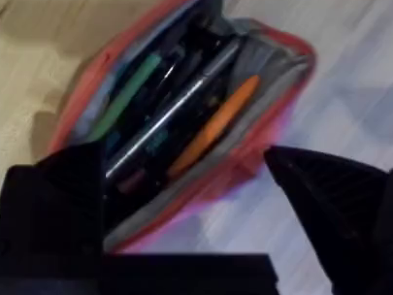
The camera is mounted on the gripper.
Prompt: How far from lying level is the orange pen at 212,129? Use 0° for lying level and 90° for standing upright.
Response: 8°.

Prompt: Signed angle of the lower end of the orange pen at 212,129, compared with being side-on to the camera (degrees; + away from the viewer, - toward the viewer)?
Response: 0

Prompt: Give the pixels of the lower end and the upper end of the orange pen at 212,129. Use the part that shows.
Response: 169,177 and 258,76

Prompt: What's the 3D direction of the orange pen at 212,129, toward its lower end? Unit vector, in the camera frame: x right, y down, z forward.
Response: (-0.65, 0.76, 0.06)

